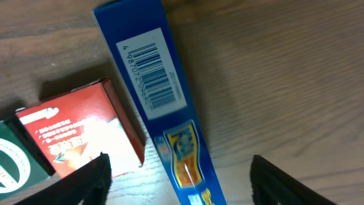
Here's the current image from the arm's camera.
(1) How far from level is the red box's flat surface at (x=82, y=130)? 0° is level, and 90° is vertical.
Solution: 2 degrees
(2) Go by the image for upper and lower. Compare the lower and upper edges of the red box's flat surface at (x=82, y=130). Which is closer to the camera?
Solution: upper
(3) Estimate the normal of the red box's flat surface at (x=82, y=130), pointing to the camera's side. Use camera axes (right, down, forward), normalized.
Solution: (0.15, 0.30, -0.94)
